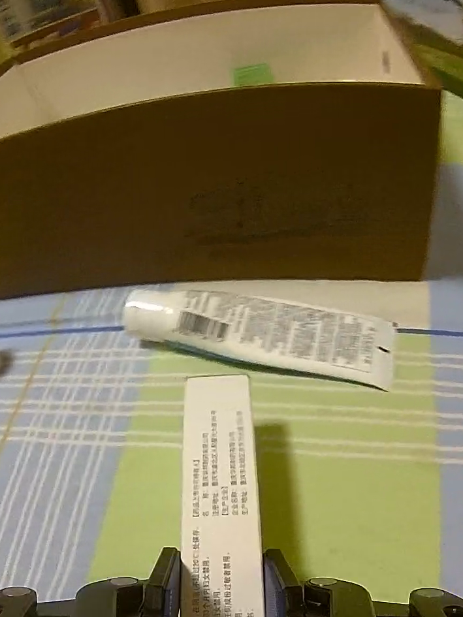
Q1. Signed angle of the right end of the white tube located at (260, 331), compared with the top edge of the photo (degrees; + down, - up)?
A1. 10

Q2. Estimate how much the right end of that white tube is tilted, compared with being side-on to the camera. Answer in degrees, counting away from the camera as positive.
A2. -4

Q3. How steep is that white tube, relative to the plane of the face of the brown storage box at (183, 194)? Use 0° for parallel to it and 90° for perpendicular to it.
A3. 5°.

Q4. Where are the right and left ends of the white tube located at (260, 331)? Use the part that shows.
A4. (395, 359) and (123, 309)

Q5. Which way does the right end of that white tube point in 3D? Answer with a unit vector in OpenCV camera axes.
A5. (0.98, 0.16, -0.13)

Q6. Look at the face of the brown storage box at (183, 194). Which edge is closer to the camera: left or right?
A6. The right edge.

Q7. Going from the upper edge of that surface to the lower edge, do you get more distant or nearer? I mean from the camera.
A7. More distant.

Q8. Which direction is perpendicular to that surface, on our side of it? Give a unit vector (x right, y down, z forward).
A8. (-0.13, 0.75, -0.65)

